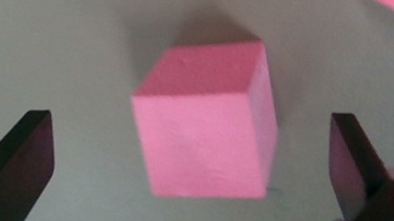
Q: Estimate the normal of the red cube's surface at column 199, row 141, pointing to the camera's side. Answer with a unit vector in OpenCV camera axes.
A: x=-0.27, y=0.51, z=-0.82
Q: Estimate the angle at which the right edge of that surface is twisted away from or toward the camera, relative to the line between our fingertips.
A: 13° toward
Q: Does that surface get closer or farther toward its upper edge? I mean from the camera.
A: closer
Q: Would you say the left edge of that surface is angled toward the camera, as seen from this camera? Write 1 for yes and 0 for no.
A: 0
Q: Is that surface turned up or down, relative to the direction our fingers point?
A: down
